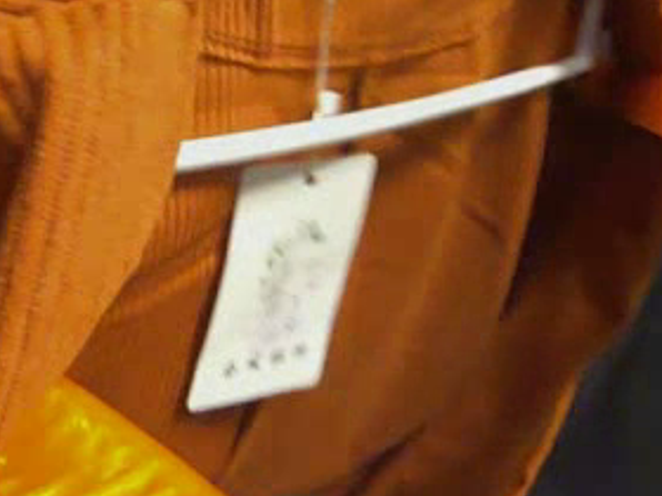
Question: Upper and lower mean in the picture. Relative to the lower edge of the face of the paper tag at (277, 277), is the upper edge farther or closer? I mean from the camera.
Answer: Closer

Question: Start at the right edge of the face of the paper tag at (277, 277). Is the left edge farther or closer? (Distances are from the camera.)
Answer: Closer

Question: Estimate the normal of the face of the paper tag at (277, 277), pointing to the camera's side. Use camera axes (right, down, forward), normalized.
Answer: x=0.69, y=0.39, z=-0.61

